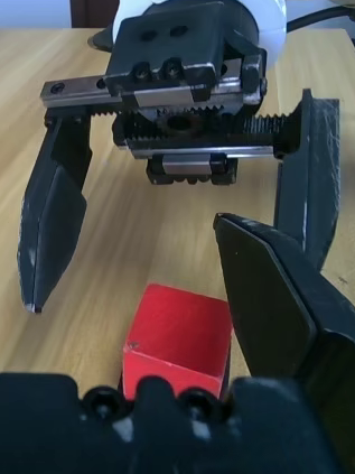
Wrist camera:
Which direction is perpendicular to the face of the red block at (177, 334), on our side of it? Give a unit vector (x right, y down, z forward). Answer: (-0.03, -0.76, -0.65)
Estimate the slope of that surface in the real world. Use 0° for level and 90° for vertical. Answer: 6°
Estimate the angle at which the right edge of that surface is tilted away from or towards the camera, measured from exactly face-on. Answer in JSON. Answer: {"direction": "towards", "degrees": 1}
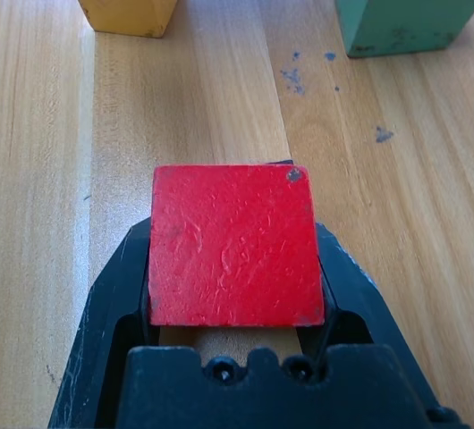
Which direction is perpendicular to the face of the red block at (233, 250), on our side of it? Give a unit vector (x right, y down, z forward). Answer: (0.08, -0.37, -0.92)
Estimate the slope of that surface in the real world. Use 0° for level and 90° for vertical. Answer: 6°
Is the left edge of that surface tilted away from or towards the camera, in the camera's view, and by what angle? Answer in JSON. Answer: {"direction": "towards", "degrees": 4}
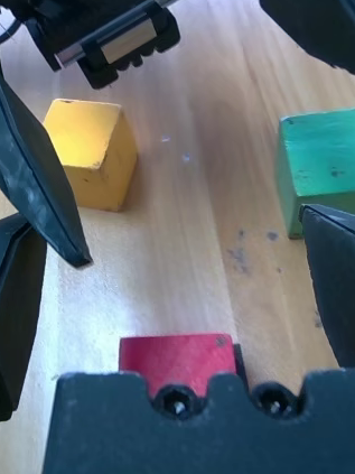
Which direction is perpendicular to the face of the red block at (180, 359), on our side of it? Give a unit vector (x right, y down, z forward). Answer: (-0.13, -0.45, -0.88)
